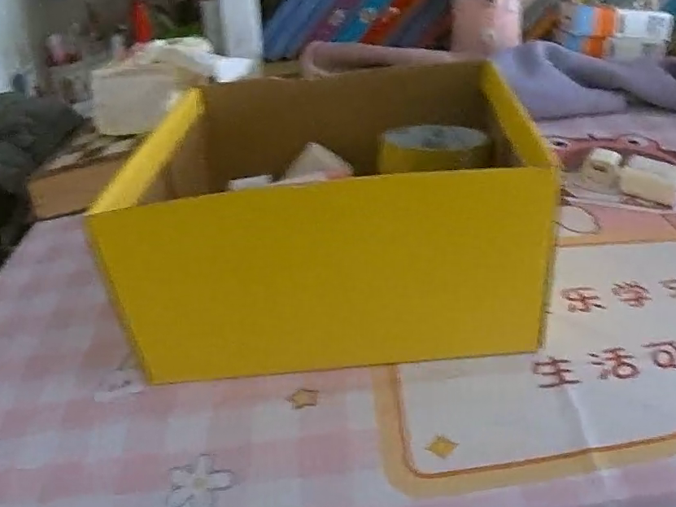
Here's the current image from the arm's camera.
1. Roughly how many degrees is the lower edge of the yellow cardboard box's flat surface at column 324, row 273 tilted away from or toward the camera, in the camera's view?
35° away
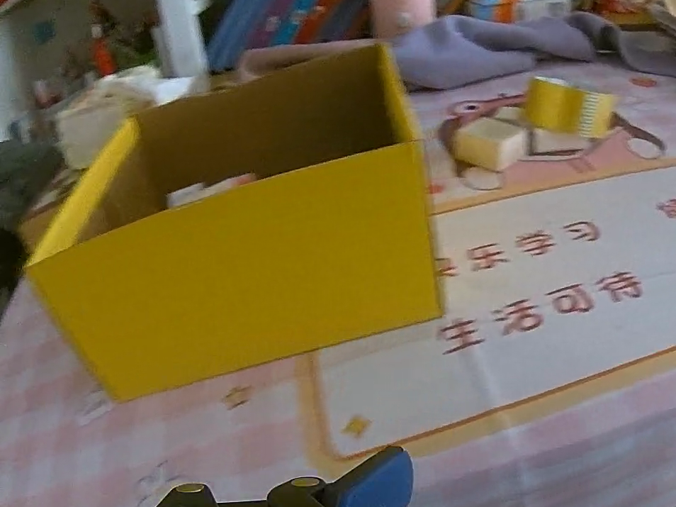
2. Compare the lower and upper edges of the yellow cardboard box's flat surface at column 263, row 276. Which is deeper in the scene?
lower
